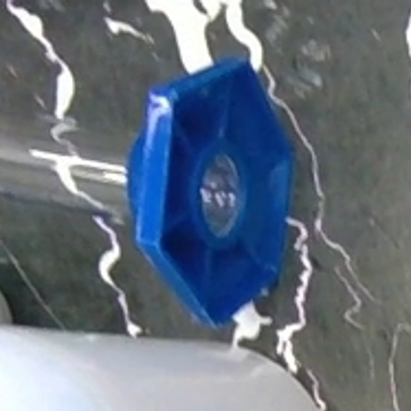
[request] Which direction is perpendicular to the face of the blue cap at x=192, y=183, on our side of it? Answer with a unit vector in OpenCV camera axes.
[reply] (0.87, 0.12, -0.48)
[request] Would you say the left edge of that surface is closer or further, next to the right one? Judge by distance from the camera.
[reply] closer
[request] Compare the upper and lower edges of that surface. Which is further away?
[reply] the lower edge
